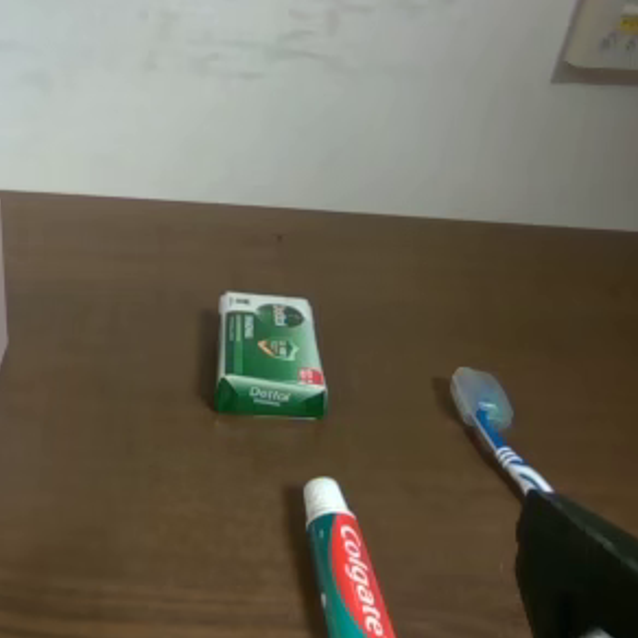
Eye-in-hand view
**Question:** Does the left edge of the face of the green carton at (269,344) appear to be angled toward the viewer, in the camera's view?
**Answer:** Yep.

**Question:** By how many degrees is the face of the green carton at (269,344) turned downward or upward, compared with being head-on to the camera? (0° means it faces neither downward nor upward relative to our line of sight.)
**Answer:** Up by 53 degrees.

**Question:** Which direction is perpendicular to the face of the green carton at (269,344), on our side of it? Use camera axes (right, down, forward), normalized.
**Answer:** [0.16, -0.82, -0.55]

